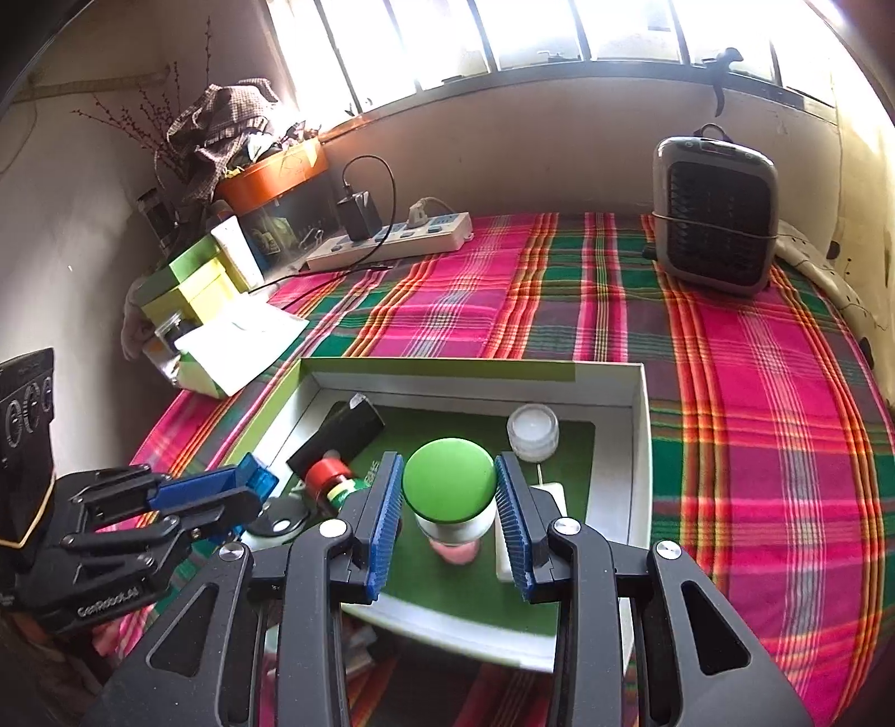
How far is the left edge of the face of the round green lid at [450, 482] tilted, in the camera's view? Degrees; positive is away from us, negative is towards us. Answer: 6
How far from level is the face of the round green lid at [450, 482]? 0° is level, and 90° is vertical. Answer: 11°.
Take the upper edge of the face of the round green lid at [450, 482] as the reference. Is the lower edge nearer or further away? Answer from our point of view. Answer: Nearer.
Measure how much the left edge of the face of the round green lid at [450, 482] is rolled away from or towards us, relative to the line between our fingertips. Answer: Away by 6°.
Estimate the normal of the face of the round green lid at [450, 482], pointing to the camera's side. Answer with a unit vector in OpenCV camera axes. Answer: (-0.11, -0.67, -0.74)
